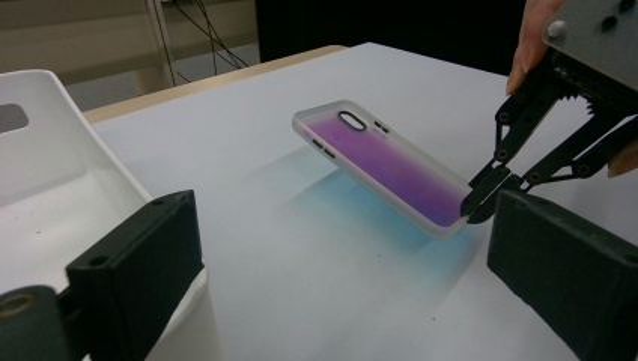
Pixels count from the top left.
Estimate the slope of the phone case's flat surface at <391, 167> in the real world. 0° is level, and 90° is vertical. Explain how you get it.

Normal (right, down, forward): x=0.31, y=-0.78, z=-0.55
Up: x=0.02, y=-0.80, z=-0.60
Result: 17°

